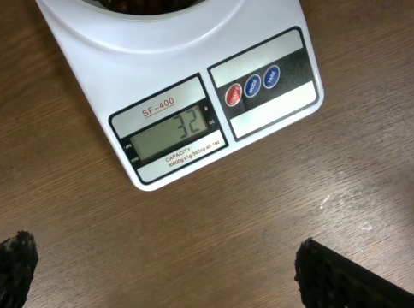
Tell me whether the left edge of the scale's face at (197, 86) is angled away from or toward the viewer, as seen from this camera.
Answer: toward
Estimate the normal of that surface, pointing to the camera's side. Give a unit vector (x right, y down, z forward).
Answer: x=0.25, y=0.27, z=-0.93
